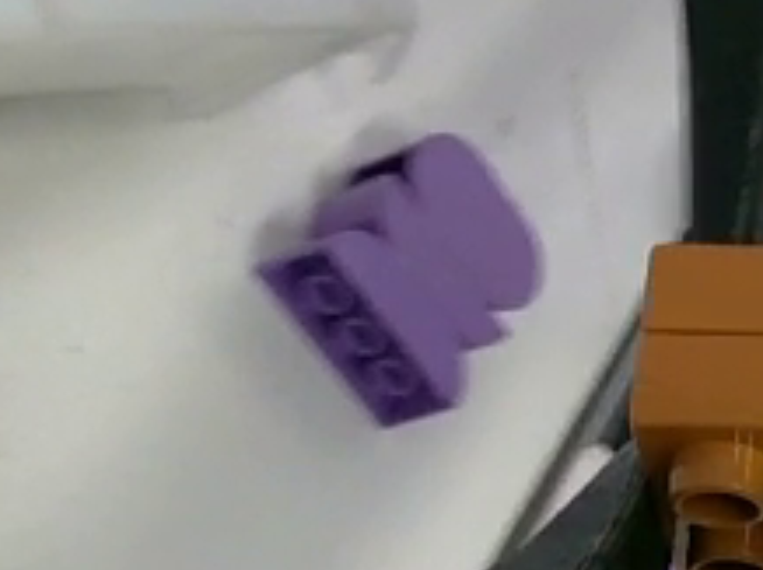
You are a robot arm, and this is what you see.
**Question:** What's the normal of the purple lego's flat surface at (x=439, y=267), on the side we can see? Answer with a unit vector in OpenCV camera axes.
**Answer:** [0.67, -0.24, -0.70]

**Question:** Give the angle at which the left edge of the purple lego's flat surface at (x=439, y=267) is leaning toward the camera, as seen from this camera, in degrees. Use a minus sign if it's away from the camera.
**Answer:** 46

